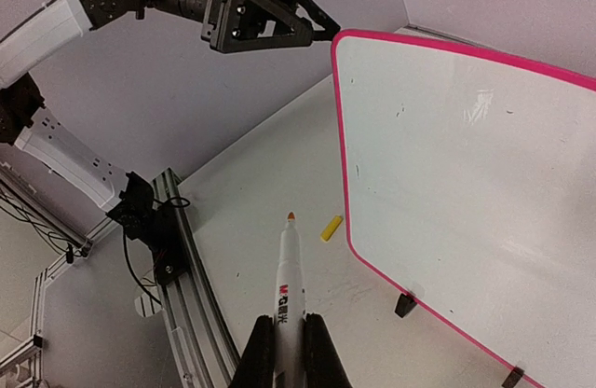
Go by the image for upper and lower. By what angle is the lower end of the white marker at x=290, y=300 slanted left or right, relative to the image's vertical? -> left by 2 degrees
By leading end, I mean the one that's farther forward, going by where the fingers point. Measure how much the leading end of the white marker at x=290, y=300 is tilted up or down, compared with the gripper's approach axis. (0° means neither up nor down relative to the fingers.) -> 0 degrees
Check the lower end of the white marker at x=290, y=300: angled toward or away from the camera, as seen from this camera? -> toward
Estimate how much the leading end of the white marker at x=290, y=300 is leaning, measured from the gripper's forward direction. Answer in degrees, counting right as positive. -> 2
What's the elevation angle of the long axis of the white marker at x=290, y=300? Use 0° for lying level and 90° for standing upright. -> 18 degrees
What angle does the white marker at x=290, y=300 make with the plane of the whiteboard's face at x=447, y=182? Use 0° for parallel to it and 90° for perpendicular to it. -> 38 degrees
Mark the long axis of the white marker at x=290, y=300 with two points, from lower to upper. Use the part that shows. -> x=287, y=387 and x=293, y=213
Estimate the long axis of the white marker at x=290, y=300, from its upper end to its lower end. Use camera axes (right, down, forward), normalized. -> (-0.01, 0.52, -0.86)
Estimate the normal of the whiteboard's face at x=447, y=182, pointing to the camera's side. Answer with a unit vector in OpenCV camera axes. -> (-0.77, 0.47, -0.43)
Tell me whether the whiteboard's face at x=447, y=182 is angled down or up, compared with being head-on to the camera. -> down
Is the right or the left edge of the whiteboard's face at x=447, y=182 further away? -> left
